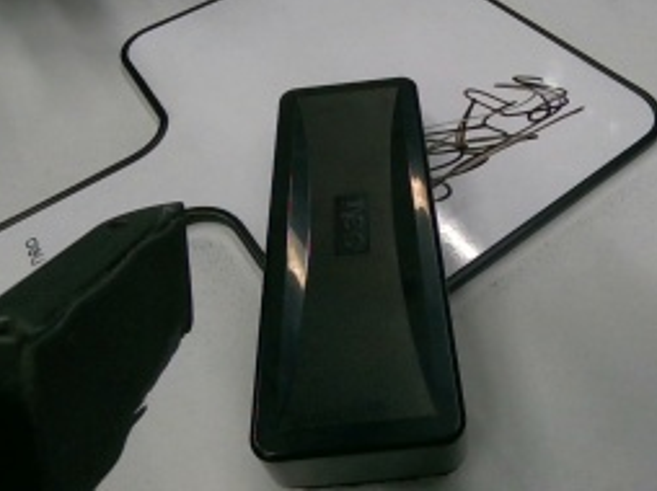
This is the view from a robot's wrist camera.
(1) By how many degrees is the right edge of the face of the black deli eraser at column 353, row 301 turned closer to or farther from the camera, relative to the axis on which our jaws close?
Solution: 5 degrees closer to the camera
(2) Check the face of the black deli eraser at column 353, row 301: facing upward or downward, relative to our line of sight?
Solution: upward
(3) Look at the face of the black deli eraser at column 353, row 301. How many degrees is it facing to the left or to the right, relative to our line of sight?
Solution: 9 degrees to the left
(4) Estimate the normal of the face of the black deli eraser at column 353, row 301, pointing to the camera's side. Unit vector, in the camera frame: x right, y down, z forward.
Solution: [-0.18, -0.54, -0.82]
